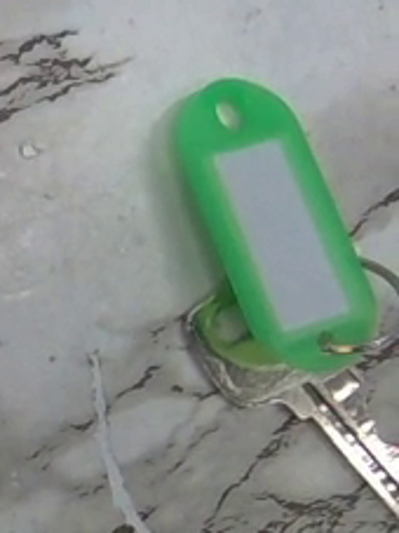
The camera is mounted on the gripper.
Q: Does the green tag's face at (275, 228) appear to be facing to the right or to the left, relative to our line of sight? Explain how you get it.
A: Normal (right, down, forward): x=0.56, y=-0.25, z=-0.79
Result: To the right.
